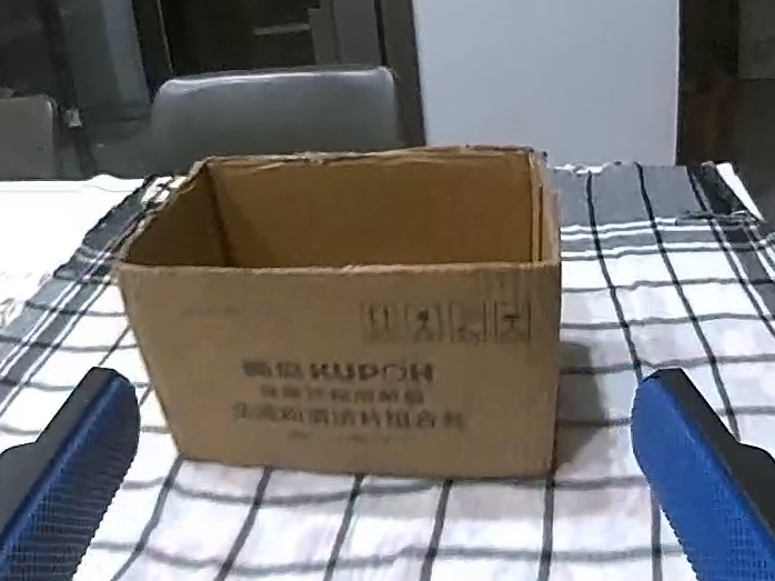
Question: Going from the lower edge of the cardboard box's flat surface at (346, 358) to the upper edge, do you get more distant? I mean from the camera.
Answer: no

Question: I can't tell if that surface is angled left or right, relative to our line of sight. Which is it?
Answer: left

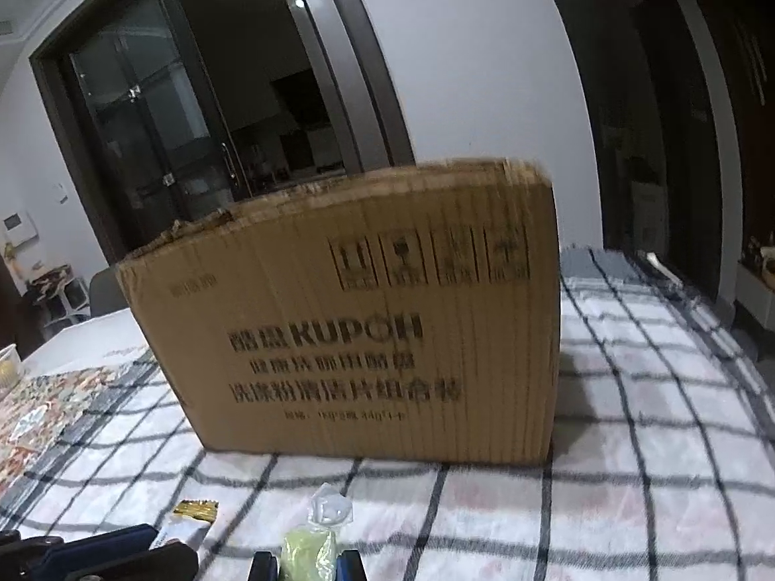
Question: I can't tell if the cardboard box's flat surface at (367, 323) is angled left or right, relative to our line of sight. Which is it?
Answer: left

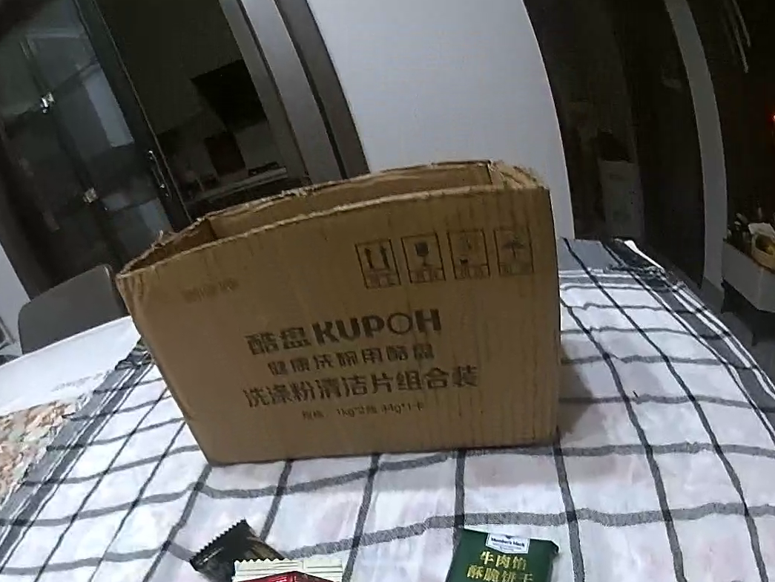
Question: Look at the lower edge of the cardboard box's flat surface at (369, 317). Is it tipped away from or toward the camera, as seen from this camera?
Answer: away from the camera

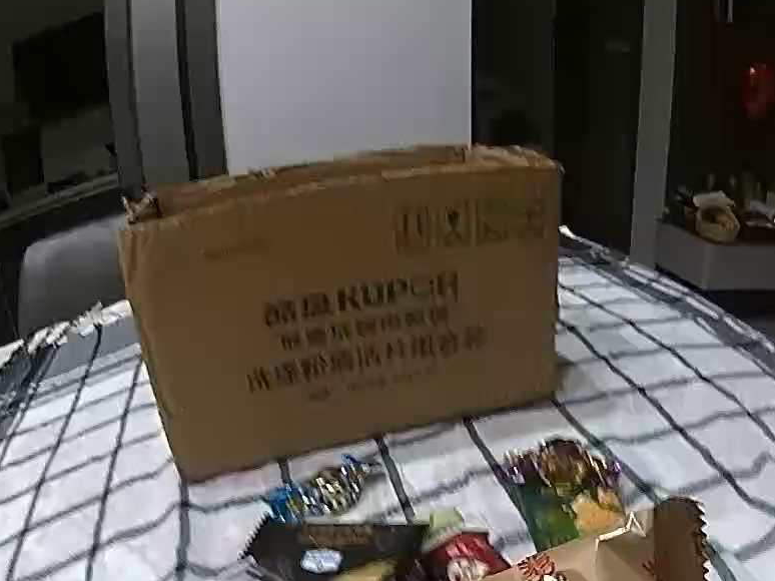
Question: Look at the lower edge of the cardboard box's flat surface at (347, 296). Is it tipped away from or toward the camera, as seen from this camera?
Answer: away from the camera

